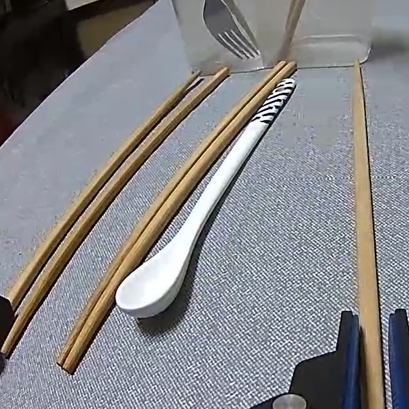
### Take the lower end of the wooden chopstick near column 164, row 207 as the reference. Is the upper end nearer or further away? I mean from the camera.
Further away

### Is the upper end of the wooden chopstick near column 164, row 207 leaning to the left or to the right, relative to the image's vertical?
To the right

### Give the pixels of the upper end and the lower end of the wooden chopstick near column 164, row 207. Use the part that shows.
column 289, row 60 and column 62, row 368

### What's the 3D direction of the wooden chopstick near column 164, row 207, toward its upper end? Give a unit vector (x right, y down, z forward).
[0.47, -0.67, 0.57]

